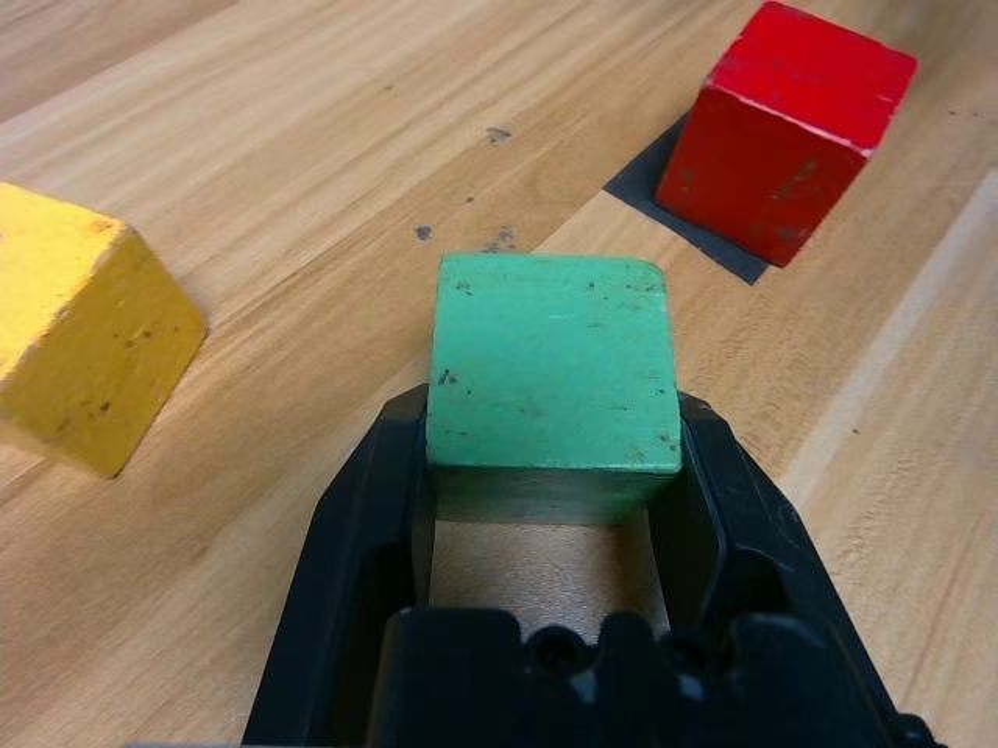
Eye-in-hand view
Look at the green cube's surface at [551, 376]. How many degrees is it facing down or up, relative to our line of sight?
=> 26 degrees up
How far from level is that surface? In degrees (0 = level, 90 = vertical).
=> 3 degrees
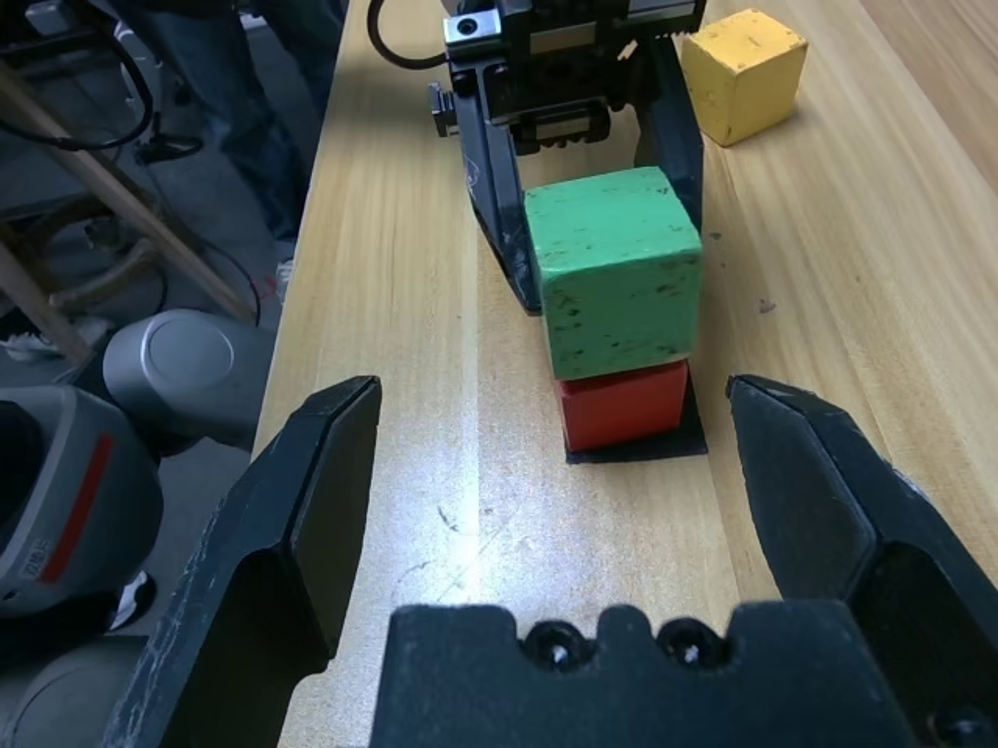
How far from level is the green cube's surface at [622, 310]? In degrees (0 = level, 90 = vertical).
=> 84 degrees
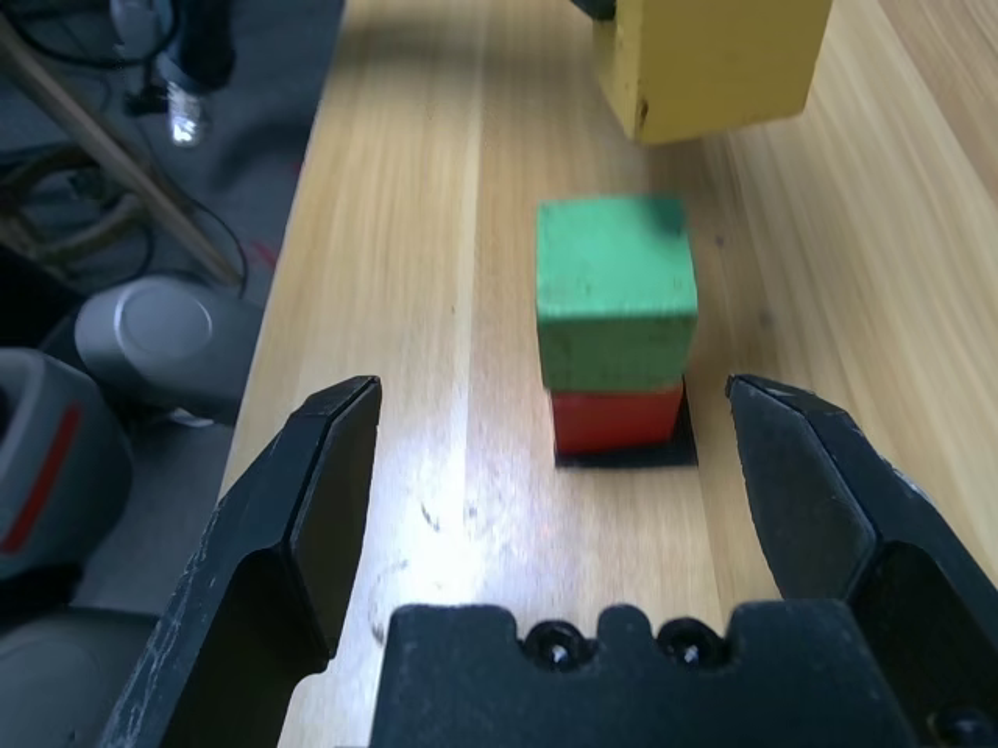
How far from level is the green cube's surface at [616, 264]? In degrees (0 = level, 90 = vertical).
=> 2 degrees
